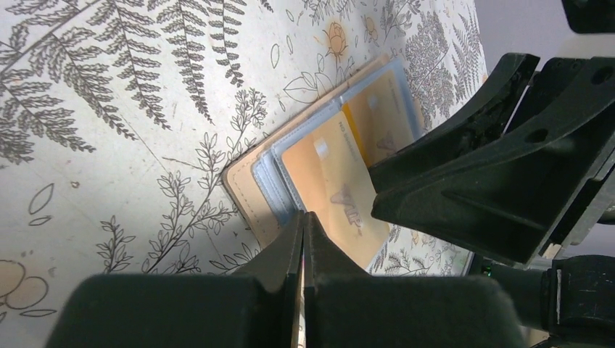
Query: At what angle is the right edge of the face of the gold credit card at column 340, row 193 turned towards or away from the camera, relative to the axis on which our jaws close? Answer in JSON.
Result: {"direction": "away", "degrees": 44}
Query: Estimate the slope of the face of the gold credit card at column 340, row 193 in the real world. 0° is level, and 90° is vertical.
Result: 3°
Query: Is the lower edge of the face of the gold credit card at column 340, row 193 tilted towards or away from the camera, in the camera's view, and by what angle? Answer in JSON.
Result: {"direction": "towards", "degrees": 2}
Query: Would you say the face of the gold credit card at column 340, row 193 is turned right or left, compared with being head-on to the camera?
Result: right
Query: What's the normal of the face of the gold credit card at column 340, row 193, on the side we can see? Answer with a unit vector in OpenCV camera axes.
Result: (0.69, -0.06, -0.72)
